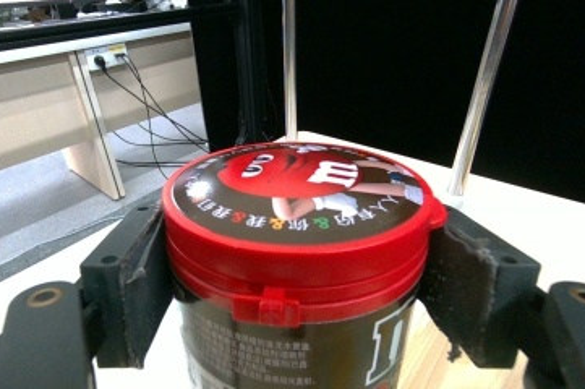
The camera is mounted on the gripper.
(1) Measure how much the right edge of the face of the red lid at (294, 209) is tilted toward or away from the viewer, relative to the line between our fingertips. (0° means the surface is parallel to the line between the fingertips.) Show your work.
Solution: Normal (right, down, forward): x=0.02, y=-0.87, z=-0.49
Line between the fingertips: x=1.00, y=0.00, z=0.09
Result: toward the viewer by 1 degree
